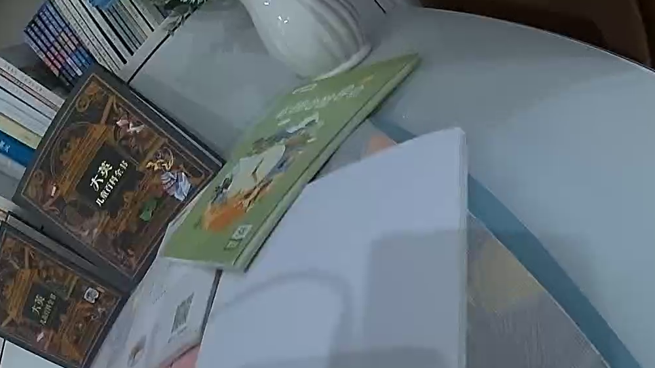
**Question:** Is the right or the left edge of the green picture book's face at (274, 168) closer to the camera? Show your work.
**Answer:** Normal (right, down, forward): x=-0.59, y=-0.66, z=-0.48
Result: Right

